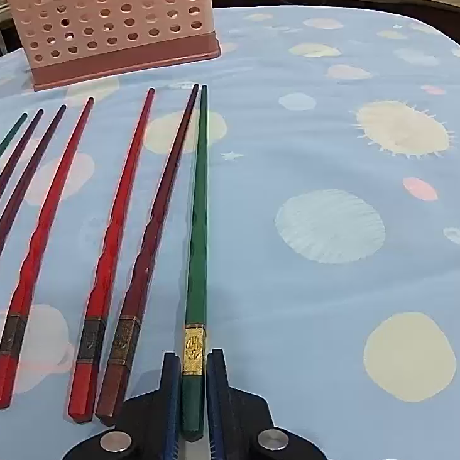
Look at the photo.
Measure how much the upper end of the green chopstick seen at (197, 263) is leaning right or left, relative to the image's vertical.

Right by 2°

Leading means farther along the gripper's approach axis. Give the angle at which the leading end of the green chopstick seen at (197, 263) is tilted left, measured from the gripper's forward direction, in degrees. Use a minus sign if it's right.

-2

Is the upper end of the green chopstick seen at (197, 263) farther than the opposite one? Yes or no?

Yes

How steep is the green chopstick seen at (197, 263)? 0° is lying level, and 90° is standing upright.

0°

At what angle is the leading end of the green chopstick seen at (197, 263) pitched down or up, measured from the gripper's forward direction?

Up by 35°

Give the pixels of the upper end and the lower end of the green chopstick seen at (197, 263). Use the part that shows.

(203, 85) and (190, 441)

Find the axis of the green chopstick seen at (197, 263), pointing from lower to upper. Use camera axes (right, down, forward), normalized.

(-0.03, -0.70, 0.71)

